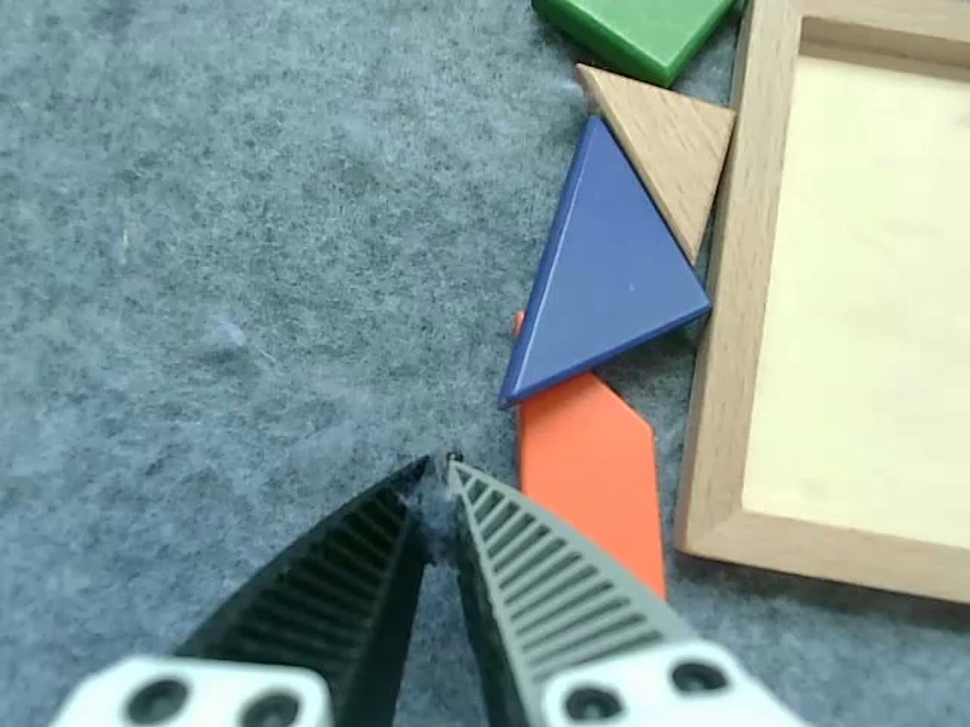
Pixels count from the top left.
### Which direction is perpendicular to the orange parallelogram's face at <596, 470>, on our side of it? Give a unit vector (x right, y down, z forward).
[0.04, -0.27, -0.96]

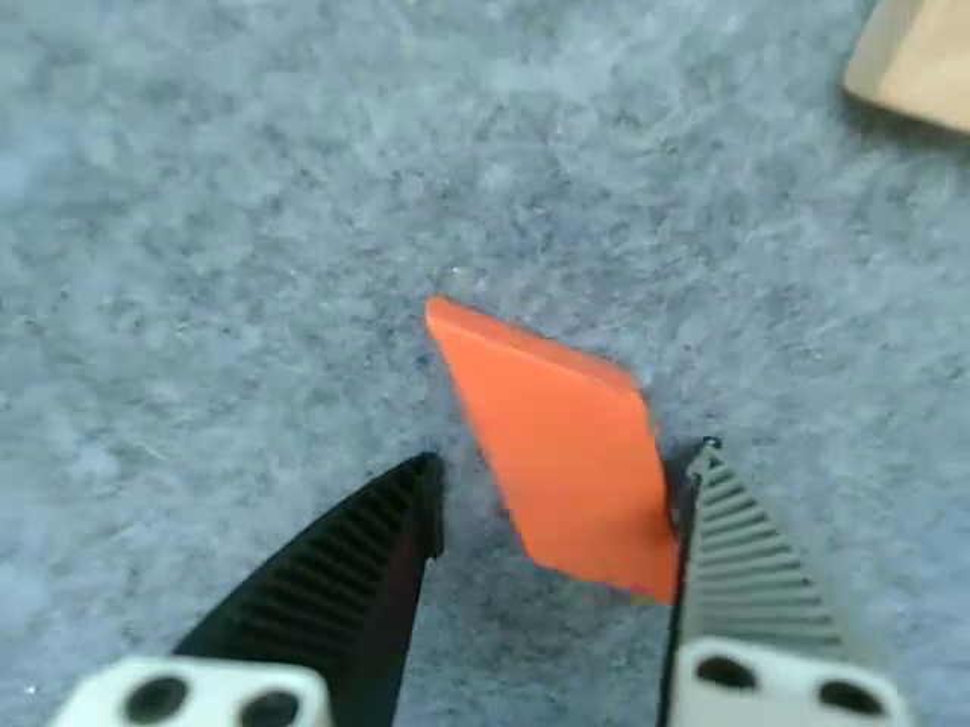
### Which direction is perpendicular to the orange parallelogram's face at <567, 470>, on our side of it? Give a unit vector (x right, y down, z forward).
[-0.01, 0.50, -0.87]

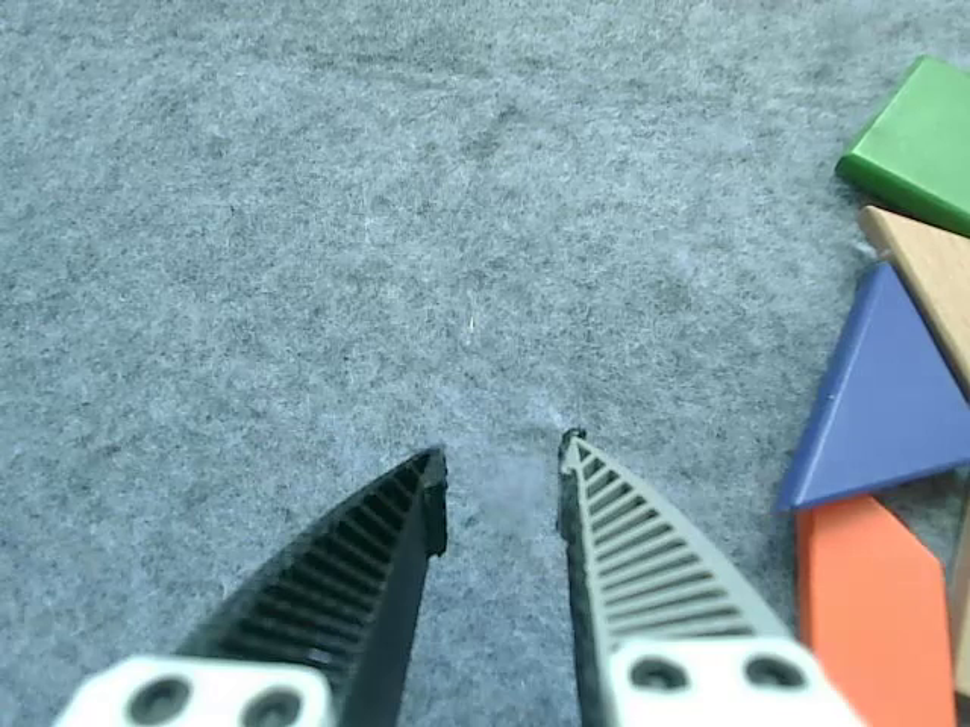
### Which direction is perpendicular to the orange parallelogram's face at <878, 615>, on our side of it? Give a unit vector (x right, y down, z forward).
[-0.10, -0.40, -0.91]

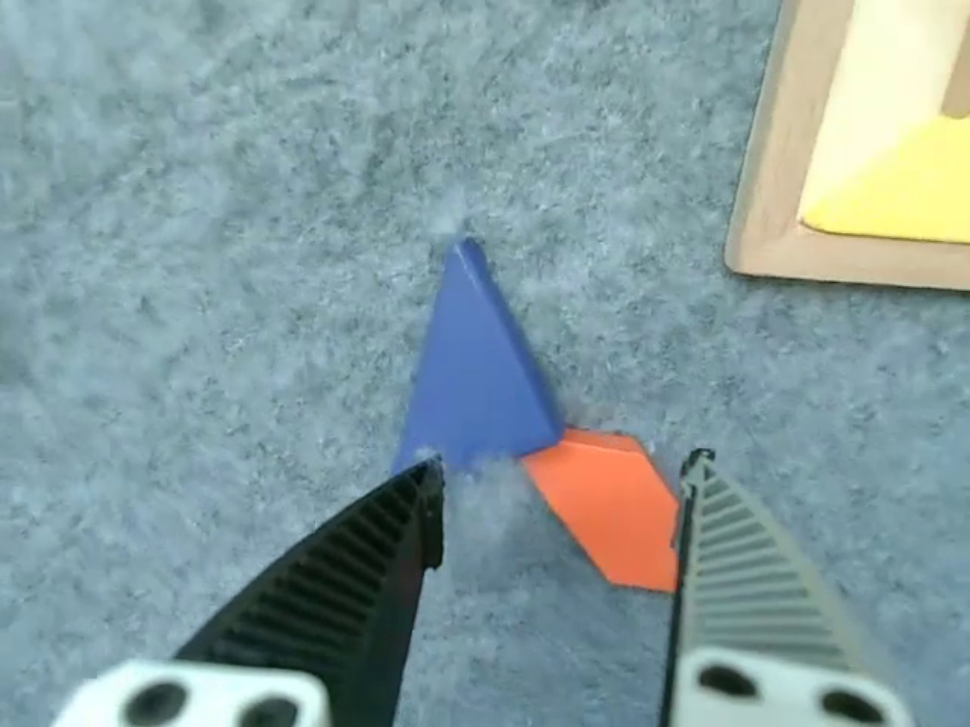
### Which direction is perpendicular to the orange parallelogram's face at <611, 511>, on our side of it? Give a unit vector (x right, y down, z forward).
[-0.02, 0.31, -0.95]

